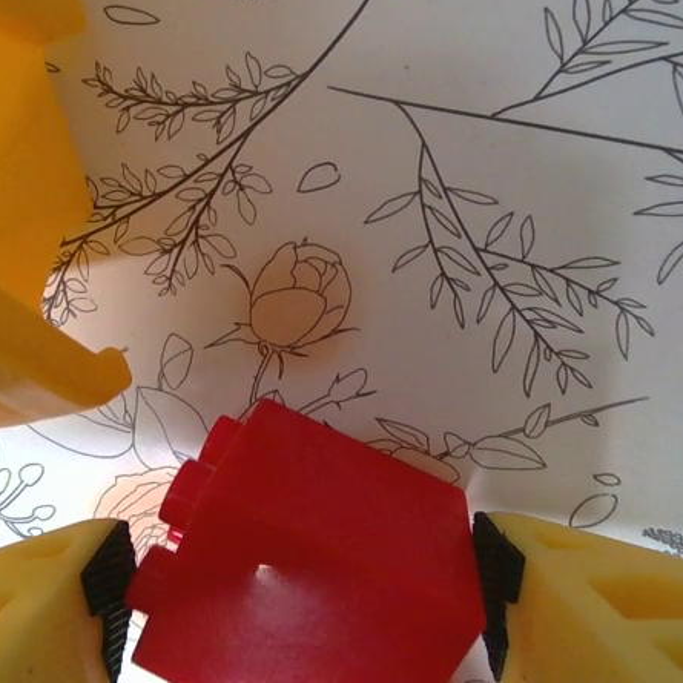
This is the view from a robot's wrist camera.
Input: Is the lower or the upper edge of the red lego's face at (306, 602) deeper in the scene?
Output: Lower
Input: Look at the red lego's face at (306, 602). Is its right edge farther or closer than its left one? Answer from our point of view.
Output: Closer
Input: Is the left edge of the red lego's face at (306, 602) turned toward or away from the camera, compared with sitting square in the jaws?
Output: Away
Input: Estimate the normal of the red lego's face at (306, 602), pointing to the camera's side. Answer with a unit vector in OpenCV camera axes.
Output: x=-0.07, y=0.25, z=-0.97
